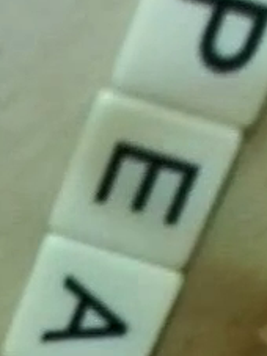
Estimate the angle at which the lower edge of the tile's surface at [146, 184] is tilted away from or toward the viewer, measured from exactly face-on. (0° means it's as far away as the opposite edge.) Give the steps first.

Normal (right, down, forward): (0.13, 0.13, -0.98)
Result: 8 deg away

